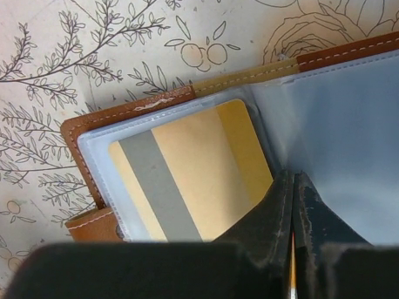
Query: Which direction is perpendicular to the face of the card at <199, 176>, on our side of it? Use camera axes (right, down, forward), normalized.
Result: [-0.21, 0.30, -0.93]
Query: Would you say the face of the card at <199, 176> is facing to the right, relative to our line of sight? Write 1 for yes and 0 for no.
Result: 0
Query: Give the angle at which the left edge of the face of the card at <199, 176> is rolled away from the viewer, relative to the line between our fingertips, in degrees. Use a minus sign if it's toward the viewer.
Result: -2
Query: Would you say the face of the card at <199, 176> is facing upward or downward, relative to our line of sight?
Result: Down.
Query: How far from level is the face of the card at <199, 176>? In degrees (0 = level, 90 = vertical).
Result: 15 degrees.
